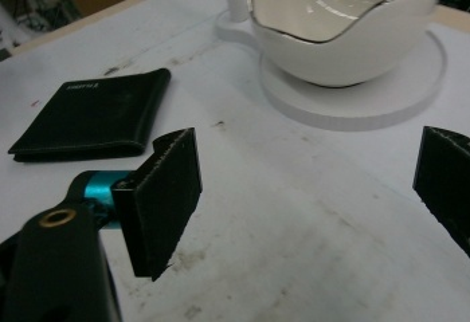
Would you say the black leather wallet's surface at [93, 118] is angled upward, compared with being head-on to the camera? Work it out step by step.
Normal (right, down, forward): x=-0.25, y=-0.62, z=-0.75
Result: yes

